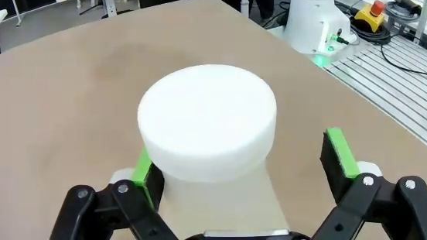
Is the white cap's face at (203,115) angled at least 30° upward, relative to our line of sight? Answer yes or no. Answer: yes
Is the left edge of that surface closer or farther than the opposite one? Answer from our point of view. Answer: farther
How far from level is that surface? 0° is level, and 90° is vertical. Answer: 5°
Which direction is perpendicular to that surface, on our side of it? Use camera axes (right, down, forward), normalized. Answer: x=-0.12, y=-0.69, z=-0.72
